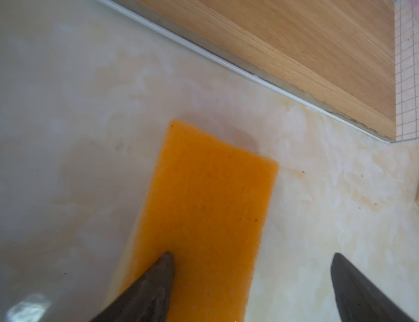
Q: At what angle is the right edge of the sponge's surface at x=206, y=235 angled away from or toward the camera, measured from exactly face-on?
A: 6° away from the camera
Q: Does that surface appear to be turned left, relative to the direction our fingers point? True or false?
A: false
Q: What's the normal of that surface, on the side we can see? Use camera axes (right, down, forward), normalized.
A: (0.10, -0.06, -0.99)
